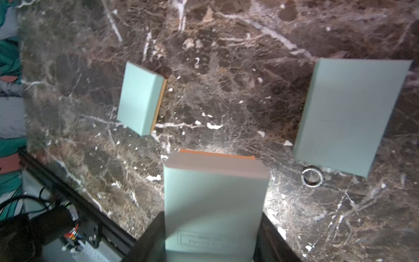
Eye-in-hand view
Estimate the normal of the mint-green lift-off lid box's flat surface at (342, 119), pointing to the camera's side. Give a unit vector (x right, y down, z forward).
(-0.36, 0.13, -0.92)

